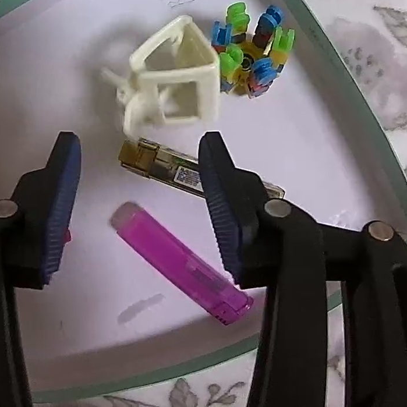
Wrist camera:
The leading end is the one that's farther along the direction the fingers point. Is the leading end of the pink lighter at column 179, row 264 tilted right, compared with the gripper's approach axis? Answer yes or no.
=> No
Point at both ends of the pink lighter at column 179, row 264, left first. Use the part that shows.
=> column 118, row 207 and column 242, row 316
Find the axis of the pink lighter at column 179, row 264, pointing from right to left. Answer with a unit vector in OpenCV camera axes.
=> (-0.75, -0.67, 0.01)
